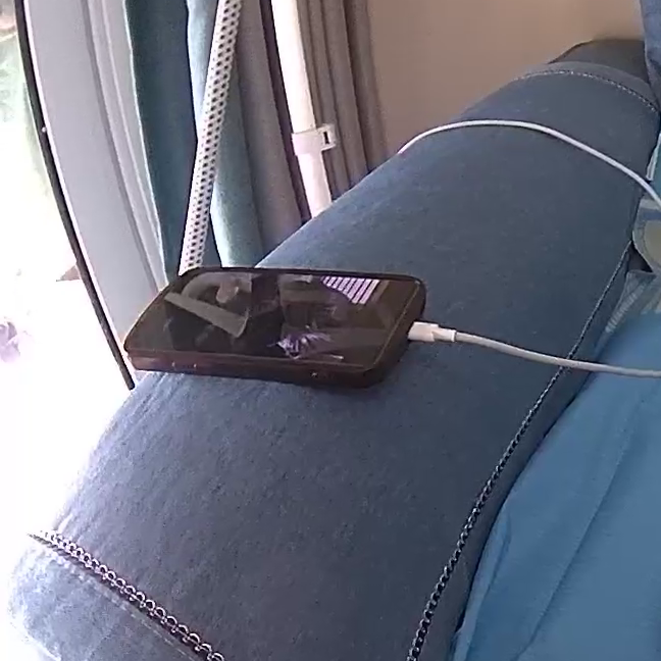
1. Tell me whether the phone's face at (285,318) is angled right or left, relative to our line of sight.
left
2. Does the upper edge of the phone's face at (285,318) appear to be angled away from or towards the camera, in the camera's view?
away
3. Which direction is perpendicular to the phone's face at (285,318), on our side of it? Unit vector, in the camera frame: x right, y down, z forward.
x=-0.18, y=-0.79, z=-0.58
